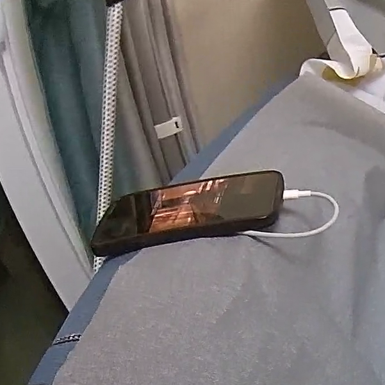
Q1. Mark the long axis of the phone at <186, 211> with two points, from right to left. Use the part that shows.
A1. <284, 197> and <90, 234>

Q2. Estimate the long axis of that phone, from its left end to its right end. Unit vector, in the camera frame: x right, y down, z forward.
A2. (0.97, -0.11, -0.23)

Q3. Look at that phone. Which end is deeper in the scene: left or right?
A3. the left end

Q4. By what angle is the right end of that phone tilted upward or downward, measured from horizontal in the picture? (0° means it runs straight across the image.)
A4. 11 deg upward

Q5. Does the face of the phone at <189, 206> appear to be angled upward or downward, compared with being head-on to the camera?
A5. upward

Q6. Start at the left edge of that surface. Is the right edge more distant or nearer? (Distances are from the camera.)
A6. nearer

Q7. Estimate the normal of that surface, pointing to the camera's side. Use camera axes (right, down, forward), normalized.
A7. (-0.22, -0.86, -0.47)

